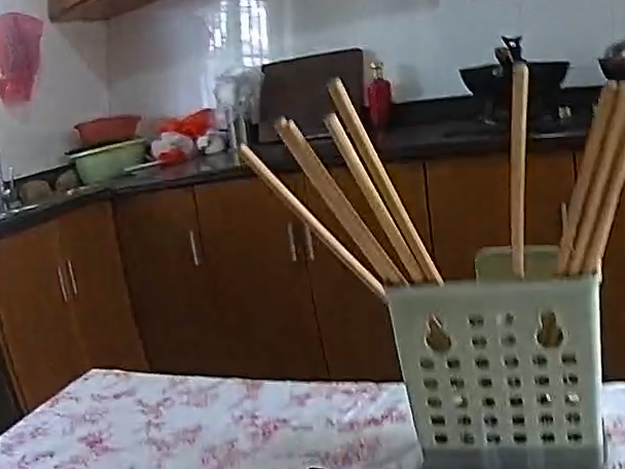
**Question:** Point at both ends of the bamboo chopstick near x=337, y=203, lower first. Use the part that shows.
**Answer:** x=399, y=285 and x=279, y=119

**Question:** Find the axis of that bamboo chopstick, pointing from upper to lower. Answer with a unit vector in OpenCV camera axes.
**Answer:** [0.59, 0.73, 0.35]

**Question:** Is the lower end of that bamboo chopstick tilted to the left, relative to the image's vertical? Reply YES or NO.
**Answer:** NO

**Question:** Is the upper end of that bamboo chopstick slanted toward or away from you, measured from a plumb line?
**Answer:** toward

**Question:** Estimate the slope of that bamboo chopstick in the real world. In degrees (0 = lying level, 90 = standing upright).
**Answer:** 60 deg

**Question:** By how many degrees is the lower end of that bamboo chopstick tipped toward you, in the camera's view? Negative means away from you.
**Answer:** -20

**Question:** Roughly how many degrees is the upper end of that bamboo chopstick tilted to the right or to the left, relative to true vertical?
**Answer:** left by 28 deg

